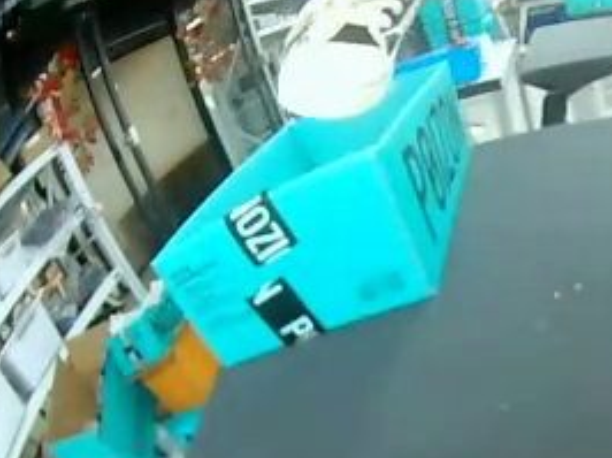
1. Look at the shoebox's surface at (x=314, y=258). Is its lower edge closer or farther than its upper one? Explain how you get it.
Normal (right, down, forward): x=-0.31, y=0.48, z=-0.82
Result: farther
